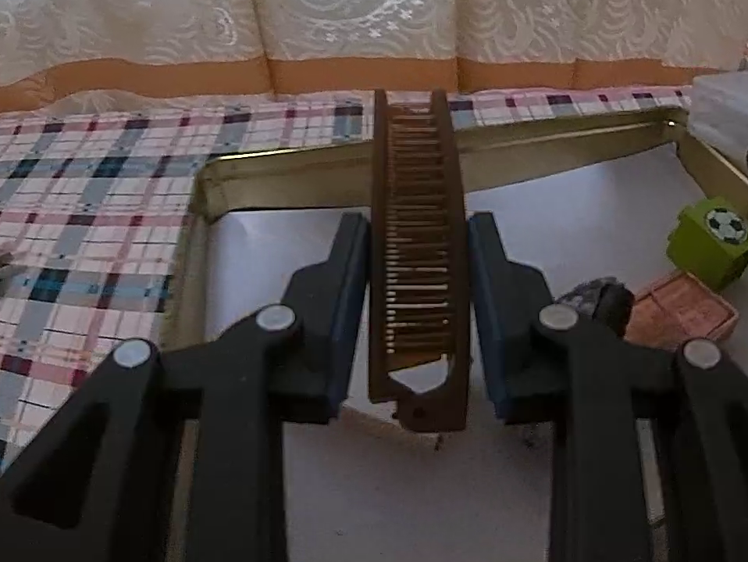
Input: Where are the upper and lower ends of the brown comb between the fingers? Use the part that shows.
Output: (418, 89) and (416, 432)
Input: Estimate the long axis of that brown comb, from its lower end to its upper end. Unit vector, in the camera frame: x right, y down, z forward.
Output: [0.05, -0.94, 0.34]
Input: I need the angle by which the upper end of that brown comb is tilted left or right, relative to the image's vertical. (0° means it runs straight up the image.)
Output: 0°
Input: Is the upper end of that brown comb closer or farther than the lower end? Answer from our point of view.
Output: farther
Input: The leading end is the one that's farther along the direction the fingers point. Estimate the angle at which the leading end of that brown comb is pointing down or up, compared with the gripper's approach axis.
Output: up by 34°
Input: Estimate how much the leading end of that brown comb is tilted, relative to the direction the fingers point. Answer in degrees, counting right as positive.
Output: 1
